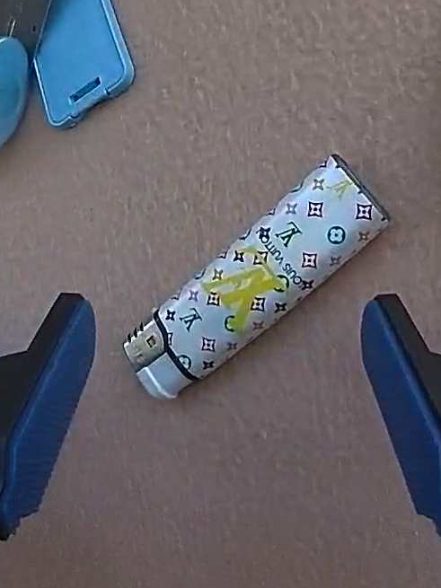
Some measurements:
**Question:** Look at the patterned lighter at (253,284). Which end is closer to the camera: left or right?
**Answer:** The right end

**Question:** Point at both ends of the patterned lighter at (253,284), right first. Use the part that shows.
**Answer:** (366,184) and (136,380)

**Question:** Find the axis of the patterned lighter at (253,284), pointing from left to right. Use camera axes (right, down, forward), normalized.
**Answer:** x=0.70, y=-0.60, z=-0.38

